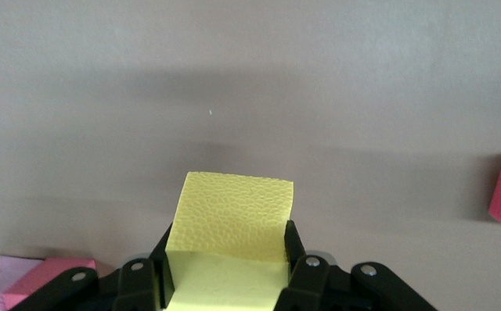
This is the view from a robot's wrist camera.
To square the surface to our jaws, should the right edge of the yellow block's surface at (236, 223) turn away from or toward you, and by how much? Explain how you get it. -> Normal (right, down, forward): (0.09, -0.84, -0.54)
Line between the fingertips: (1.00, -0.01, 0.00)
Result: Turn it toward me by 6 degrees.
